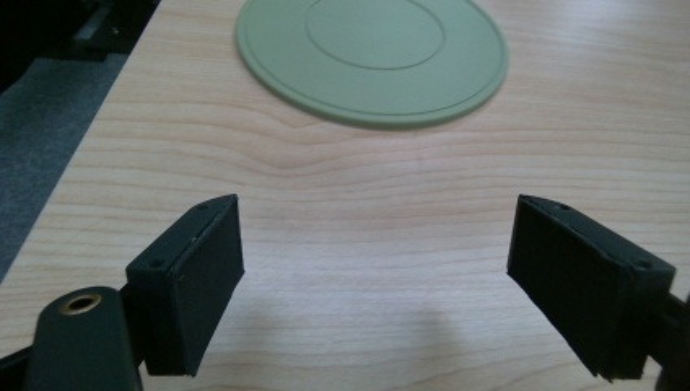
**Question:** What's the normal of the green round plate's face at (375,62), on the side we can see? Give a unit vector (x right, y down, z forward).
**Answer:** [0.08, -0.55, -0.83]

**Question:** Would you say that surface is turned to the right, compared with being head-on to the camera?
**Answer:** Yes

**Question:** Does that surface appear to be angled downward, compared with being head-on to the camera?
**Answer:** No

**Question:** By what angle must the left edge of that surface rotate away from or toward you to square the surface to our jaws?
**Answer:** Turn it 4 degrees away from me

